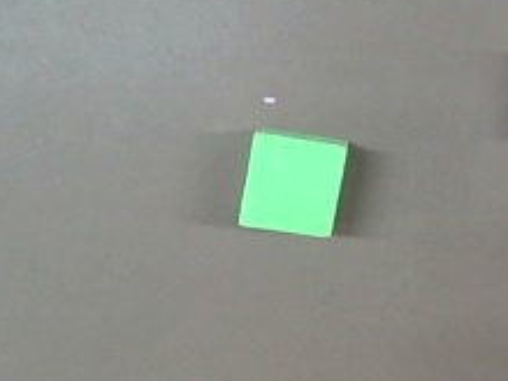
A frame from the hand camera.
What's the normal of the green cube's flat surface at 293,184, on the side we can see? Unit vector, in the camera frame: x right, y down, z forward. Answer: [-0.12, 0.09, -0.99]
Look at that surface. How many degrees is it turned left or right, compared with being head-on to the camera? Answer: left by 5°
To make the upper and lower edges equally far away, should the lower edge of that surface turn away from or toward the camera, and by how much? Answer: turn it toward the camera by 5°
